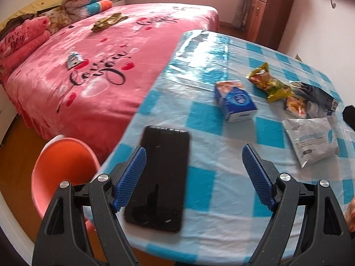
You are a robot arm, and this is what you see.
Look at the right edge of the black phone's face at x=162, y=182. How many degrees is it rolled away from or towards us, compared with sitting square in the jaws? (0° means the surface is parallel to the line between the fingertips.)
6° away
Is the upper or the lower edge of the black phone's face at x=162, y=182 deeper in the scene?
upper
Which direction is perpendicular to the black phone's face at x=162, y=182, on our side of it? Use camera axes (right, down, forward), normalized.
(0.04, -0.52, -0.85)
